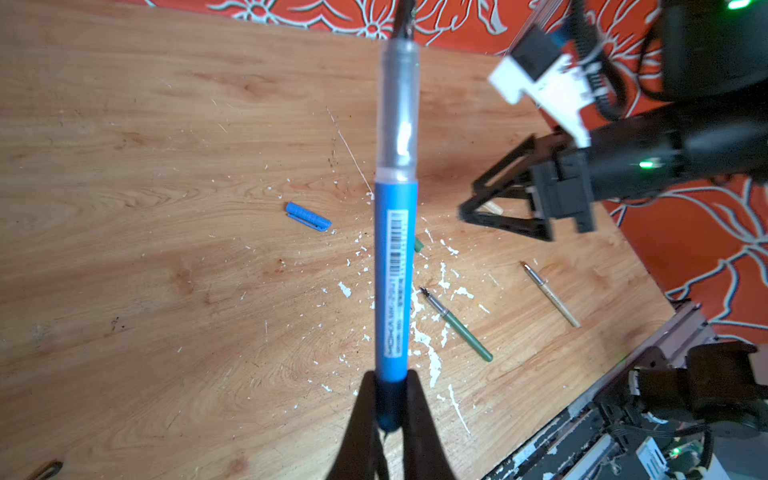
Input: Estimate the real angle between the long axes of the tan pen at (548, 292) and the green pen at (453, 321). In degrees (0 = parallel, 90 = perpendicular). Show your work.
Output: Ends: upper (521, 261); lower (578, 327)
Axis, lower to upper (right, down, forward): [-0.63, -0.76, 0.15]
Other ends: lower (491, 360); upper (420, 288)
Other axis, upper to lower: [0.73, 0.68, -0.07]
Result: 8°
